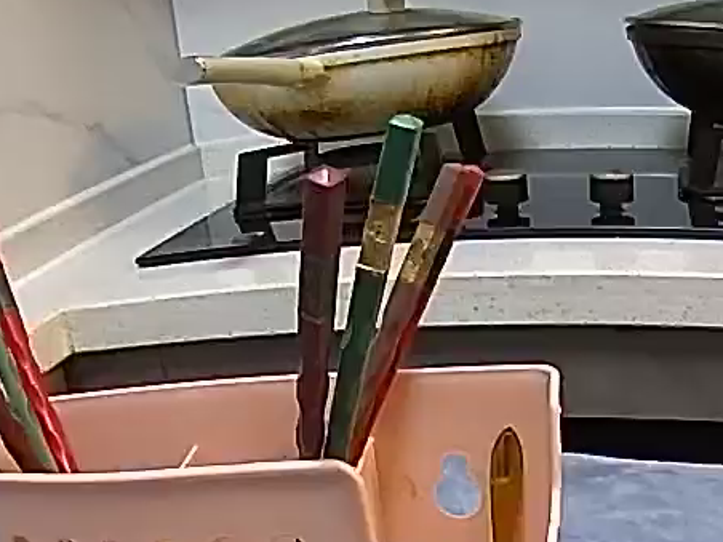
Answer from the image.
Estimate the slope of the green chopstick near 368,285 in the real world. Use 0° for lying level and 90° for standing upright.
67°
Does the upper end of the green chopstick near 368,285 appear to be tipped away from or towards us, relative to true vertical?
towards
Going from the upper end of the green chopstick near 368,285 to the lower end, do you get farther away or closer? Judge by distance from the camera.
farther away
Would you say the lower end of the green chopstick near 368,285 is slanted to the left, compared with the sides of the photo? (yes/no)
yes
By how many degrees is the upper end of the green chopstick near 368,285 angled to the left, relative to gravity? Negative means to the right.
-16
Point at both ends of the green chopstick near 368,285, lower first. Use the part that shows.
334,457 and 406,114
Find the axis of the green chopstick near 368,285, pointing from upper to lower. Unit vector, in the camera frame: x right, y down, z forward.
(-0.16, 0.83, 0.54)
